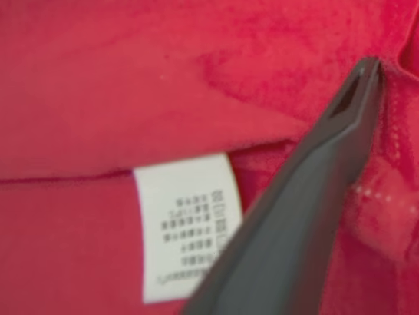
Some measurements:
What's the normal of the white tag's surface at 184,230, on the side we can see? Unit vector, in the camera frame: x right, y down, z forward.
[-0.61, 0.01, -0.80]

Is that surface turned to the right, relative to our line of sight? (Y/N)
N

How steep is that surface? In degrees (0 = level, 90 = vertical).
7 degrees

